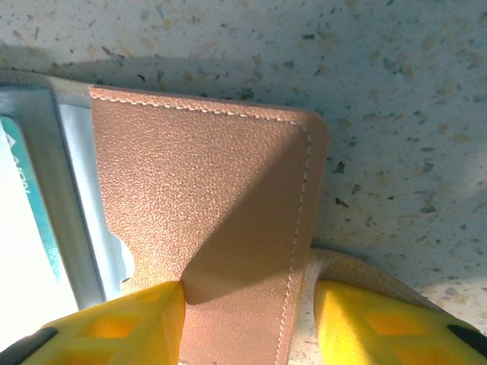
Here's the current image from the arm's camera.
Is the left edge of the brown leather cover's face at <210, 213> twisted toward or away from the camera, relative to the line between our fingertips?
away from the camera
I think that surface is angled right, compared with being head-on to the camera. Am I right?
no
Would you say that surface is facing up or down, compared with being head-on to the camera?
down
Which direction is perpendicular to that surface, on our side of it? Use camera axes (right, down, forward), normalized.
(-0.25, 0.40, -0.88)
